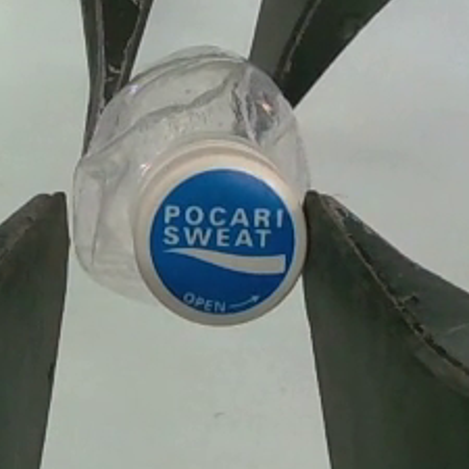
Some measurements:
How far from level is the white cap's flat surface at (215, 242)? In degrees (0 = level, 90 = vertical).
36°.

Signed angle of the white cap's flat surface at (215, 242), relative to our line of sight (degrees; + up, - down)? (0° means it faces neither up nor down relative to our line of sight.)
-16

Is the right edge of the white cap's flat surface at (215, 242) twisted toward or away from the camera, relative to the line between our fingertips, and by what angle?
0°.

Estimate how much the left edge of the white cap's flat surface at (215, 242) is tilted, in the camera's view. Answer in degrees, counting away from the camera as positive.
-2

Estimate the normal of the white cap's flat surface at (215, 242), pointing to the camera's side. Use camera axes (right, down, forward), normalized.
(0.05, 0.26, -0.96)

